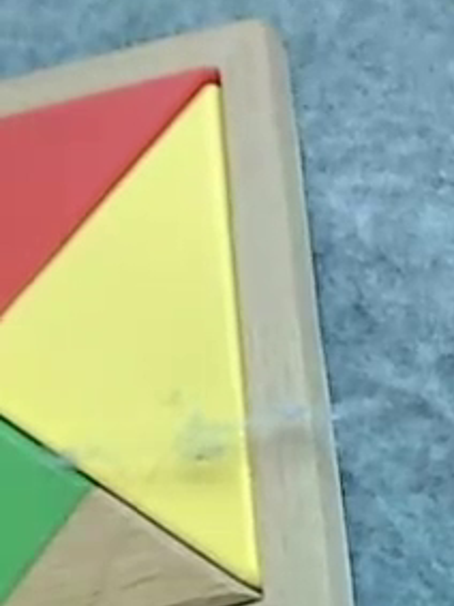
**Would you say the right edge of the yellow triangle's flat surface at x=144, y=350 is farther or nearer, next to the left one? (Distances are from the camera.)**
Nearer

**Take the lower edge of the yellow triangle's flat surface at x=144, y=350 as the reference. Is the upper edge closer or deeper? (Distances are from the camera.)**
Deeper

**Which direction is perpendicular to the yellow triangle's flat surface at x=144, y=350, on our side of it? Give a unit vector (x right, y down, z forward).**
(-0.44, -0.45, -0.78)

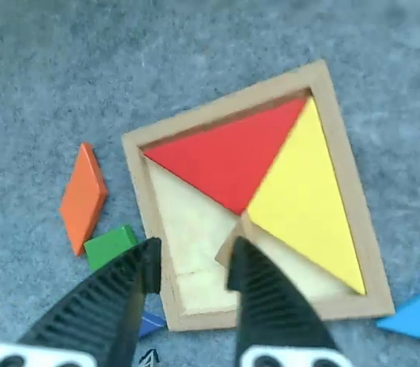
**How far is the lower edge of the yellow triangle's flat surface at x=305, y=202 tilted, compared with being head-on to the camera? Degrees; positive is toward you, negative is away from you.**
-5

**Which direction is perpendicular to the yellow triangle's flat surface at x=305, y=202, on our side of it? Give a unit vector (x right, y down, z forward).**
(-0.31, 0.04, -0.95)

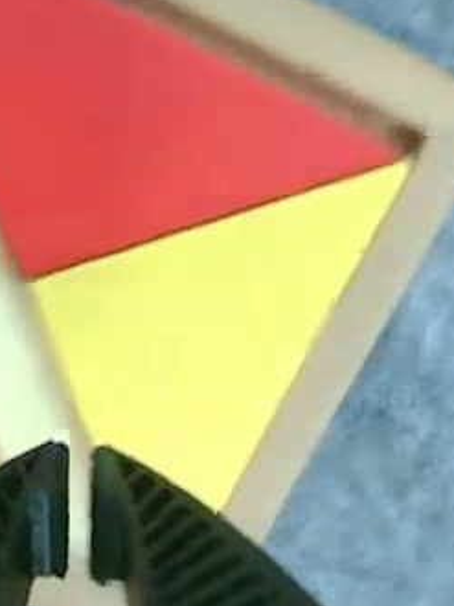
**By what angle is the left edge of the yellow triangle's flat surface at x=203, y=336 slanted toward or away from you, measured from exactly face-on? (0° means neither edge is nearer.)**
6 degrees toward

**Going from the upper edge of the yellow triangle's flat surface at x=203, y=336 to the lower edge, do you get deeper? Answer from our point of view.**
Yep

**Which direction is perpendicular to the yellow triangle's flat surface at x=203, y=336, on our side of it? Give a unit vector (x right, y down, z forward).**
(0.12, 0.19, -0.97)

